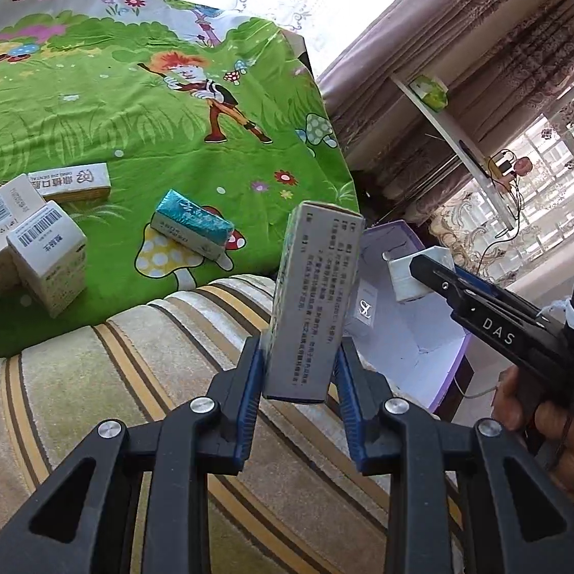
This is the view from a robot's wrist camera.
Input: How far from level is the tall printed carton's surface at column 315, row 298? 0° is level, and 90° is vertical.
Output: 42°.
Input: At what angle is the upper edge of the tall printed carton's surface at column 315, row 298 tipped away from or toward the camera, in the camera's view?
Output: Toward by 8°.
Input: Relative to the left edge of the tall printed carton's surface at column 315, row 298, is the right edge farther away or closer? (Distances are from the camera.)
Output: Farther away.
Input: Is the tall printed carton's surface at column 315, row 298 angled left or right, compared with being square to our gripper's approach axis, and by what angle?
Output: Right by 7°.
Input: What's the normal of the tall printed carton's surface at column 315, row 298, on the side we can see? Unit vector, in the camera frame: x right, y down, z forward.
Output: x=0.10, y=0.09, z=-0.99
